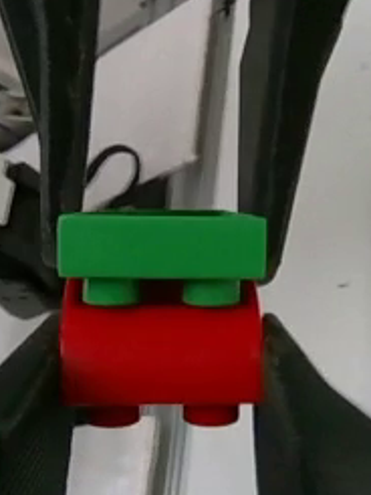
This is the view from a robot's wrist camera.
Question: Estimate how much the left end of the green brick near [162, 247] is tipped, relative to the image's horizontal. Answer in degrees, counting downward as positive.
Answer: -1

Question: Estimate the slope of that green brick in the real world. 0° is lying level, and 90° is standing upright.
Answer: 45°

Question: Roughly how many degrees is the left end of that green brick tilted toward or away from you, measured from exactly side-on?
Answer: away by 2°

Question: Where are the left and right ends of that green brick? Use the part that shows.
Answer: [59, 246] and [265, 248]

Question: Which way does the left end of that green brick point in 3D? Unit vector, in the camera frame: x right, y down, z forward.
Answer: (-1.00, -0.01, 0.00)

